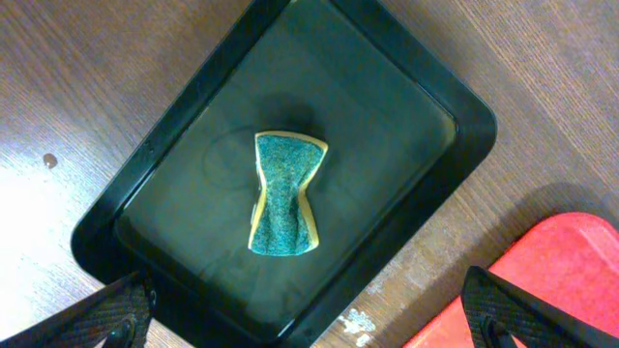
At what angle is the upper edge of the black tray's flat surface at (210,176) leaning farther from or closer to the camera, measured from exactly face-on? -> 10 deg closer to the camera
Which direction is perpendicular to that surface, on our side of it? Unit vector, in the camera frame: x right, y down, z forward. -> x=0.05, y=0.16, z=-0.99
